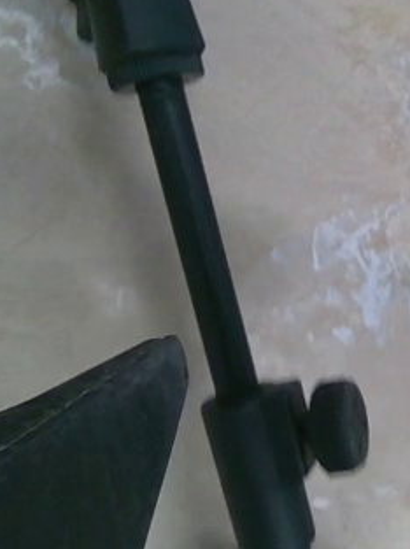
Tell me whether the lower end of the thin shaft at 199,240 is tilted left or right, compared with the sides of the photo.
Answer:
Right.
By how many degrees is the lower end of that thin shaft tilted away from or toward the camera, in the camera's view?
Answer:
Away by 2 degrees.
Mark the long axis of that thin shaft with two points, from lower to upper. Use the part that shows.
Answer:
239,397 and 159,80
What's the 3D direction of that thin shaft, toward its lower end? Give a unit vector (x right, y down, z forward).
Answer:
[0.24, 0.97, 0.07]
